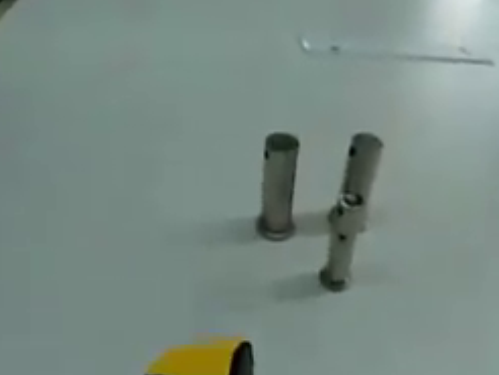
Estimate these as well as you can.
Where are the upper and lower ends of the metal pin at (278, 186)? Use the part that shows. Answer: (282, 132) and (275, 240)
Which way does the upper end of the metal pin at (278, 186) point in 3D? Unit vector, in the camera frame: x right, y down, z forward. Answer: x=0.02, y=-0.78, z=-0.63
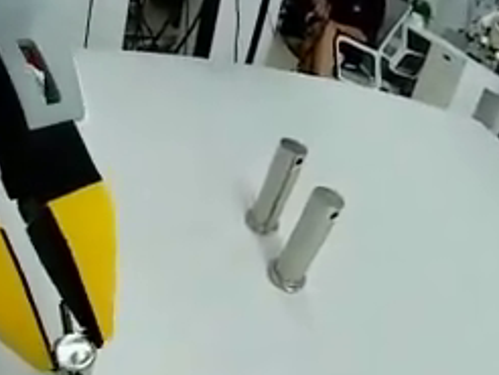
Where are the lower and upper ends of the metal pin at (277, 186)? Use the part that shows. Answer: (256, 232) and (296, 141)
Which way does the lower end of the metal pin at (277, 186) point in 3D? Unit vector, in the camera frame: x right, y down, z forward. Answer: x=-0.34, y=0.80, z=0.50
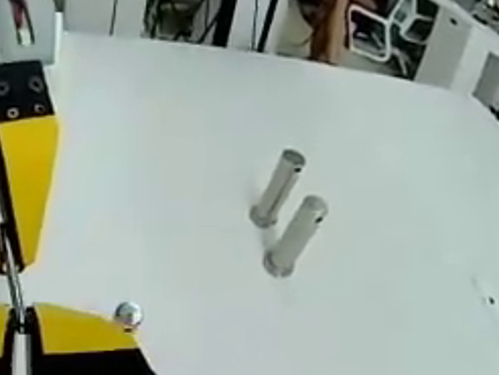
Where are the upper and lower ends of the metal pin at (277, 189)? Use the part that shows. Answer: (296, 152) and (257, 225)
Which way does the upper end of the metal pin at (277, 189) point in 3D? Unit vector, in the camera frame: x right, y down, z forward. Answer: x=0.39, y=-0.73, z=-0.56
